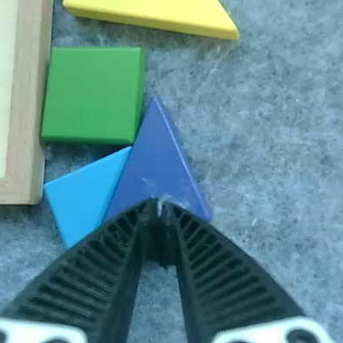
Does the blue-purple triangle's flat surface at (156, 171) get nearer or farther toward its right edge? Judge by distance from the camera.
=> nearer
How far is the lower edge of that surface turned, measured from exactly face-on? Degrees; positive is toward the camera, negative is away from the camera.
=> 3
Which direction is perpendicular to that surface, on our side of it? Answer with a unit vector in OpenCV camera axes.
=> (-0.18, -0.06, -0.98)
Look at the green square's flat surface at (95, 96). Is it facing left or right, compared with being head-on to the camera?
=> left
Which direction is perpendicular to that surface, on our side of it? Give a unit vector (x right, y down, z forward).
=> (-0.20, -0.06, -0.98)
